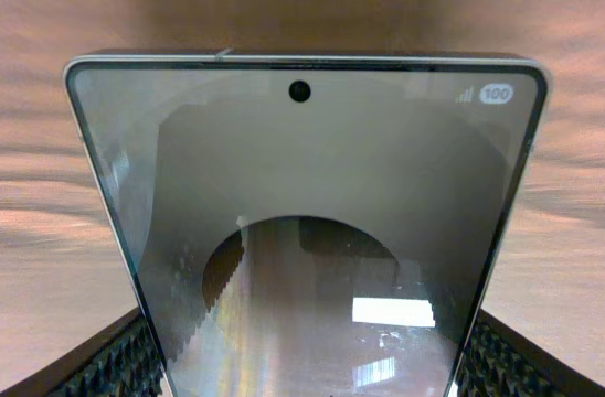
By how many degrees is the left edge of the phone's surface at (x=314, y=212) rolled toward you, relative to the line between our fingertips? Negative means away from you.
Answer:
-2
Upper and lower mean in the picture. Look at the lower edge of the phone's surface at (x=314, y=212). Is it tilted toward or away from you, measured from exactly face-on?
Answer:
away
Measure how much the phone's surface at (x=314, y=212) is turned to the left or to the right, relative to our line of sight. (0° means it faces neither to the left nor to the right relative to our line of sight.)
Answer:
3° left
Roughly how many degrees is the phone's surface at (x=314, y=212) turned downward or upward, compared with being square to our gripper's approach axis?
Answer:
4° down
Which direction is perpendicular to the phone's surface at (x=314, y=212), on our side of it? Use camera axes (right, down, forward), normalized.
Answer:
[-0.07, 0.49, -0.87]
